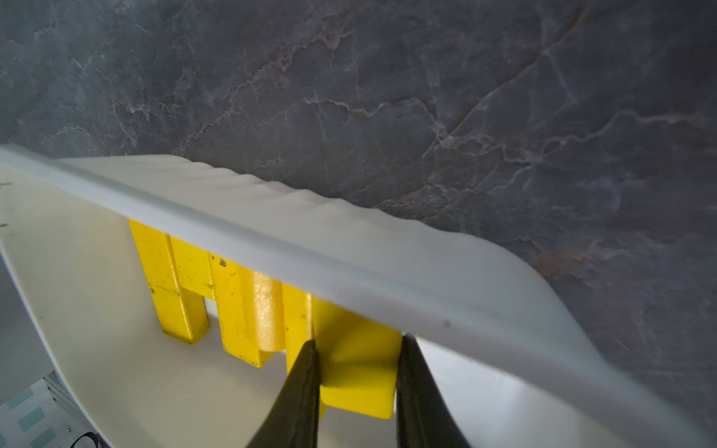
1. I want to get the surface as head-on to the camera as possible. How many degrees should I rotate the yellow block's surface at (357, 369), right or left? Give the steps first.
Normal (right, down, forward): x=-0.10, y=0.30, z=-0.95
Result: turn it 9° right
